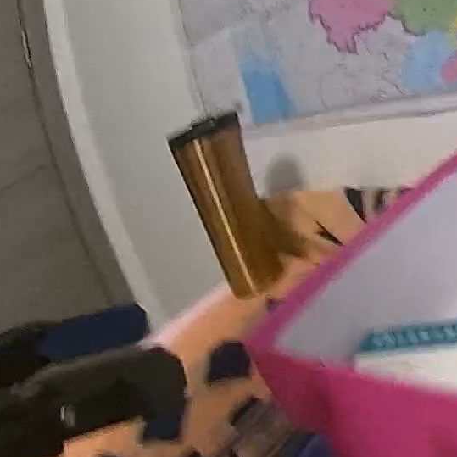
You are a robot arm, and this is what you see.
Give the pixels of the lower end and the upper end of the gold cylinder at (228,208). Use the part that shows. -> (264,291) and (198,122)
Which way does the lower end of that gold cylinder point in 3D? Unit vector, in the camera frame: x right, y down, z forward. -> x=0.40, y=0.87, z=0.30
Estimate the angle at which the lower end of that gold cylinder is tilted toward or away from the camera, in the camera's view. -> Away by 16 degrees
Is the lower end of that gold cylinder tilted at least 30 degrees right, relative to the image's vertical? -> Nope
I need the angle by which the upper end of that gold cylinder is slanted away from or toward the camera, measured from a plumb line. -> Toward by 3 degrees
